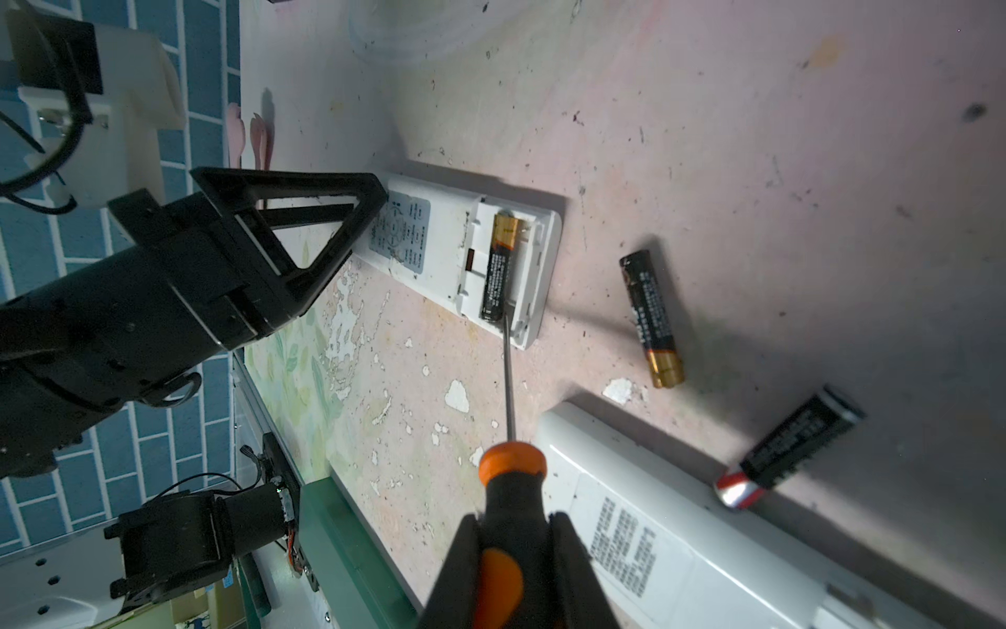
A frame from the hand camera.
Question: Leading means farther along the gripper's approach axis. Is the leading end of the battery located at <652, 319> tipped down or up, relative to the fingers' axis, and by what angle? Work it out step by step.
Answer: Ends: upper <632, 252>; lower <671, 387>
Axis, lower to upper (right, down, forward): [-0.25, -0.96, 0.13]
Fingers: [0.01, -0.42, 0.91]
Result: Up by 58 degrees

